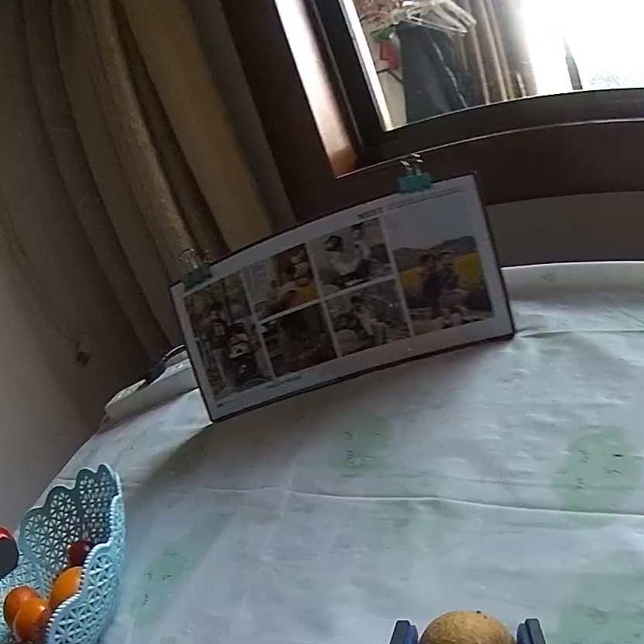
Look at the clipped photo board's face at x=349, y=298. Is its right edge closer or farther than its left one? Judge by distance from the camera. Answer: closer
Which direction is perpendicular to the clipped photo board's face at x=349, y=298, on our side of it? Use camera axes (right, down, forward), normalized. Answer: x=-0.32, y=0.07, z=-0.94
